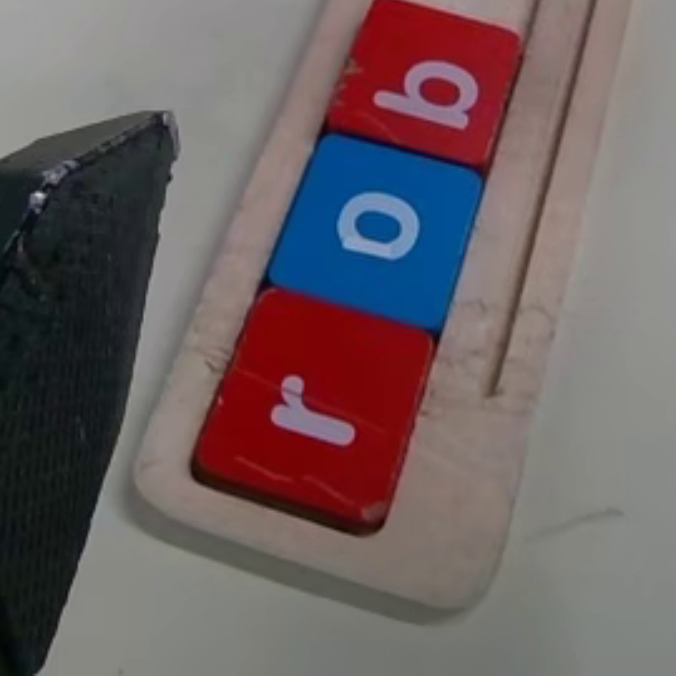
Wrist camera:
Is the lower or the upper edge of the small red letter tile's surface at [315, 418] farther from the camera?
upper
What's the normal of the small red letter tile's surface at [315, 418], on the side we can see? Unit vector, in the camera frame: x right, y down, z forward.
[-0.04, -0.29, -0.96]
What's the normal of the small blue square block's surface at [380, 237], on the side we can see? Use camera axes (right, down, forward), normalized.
[-0.03, -0.31, -0.95]
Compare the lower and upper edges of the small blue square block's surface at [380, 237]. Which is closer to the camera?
lower
